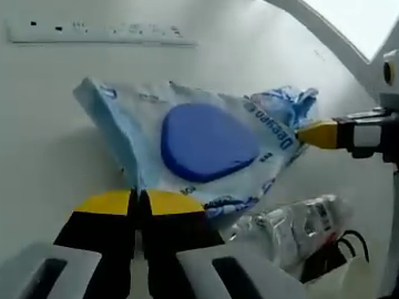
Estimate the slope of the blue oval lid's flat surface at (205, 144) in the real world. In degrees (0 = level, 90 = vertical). 6°
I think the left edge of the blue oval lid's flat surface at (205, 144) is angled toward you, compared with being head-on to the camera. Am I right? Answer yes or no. yes
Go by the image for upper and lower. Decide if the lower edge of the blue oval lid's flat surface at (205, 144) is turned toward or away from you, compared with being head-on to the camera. toward
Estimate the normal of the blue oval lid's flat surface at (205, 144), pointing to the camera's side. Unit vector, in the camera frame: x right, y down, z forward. [0.53, -0.45, -0.72]
